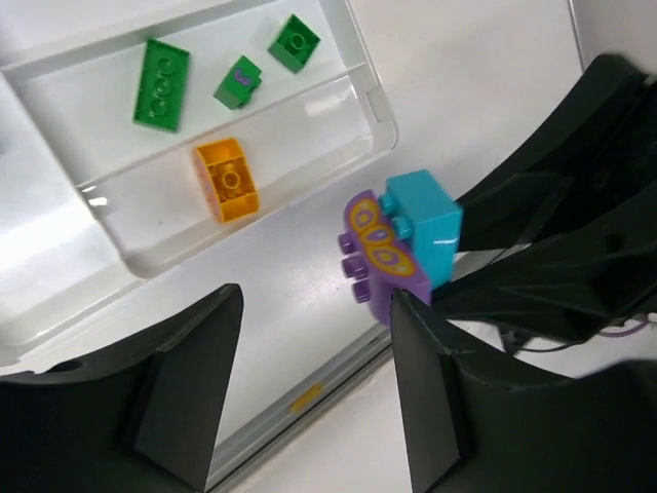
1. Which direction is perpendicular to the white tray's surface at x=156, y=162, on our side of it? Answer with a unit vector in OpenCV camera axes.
(0.47, 0.08, -0.88)
